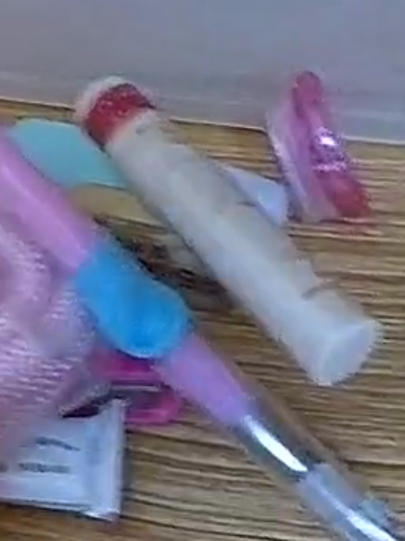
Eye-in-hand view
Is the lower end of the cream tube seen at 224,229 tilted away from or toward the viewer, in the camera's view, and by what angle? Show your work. Ends: lower 357,371; upper 93,84
Axis, upper to lower (right, down, forward): (0.57, 0.66, -0.50)
Result: Toward the viewer by 32 deg.
